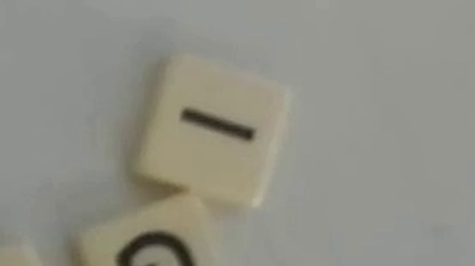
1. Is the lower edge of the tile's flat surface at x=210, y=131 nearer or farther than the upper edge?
nearer
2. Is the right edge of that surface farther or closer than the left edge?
farther
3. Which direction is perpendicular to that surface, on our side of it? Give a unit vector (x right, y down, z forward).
x=0.44, y=-0.20, z=-0.88
